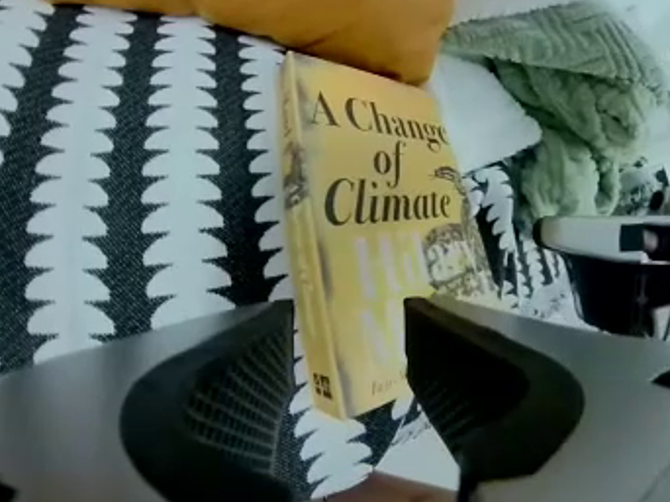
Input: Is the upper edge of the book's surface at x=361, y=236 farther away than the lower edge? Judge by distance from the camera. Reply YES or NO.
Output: YES
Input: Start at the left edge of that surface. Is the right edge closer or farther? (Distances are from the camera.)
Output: Farther
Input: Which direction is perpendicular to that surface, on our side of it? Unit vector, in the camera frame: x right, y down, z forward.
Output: x=0.48, y=-0.14, z=-0.87
